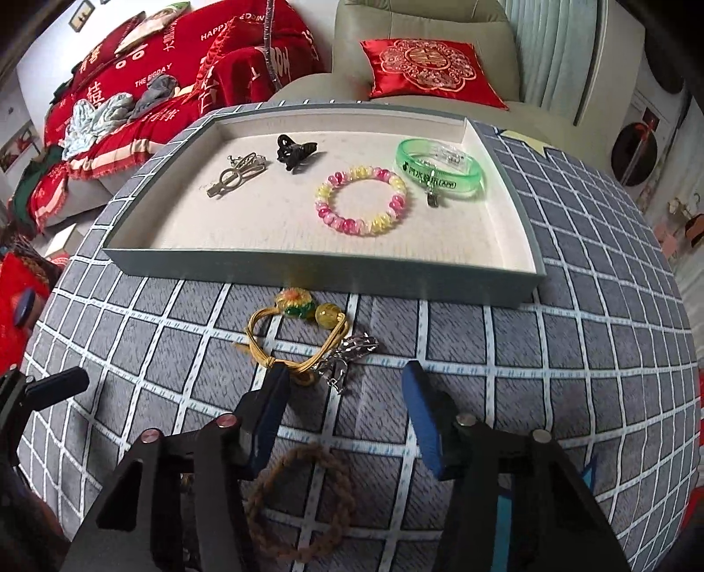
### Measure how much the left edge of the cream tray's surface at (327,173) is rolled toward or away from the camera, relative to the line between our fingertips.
Away by 2°

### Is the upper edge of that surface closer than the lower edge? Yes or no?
No

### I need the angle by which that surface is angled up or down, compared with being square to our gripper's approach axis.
Up by 45°

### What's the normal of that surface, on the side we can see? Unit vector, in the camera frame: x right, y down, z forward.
(-0.01, -0.54, -0.84)

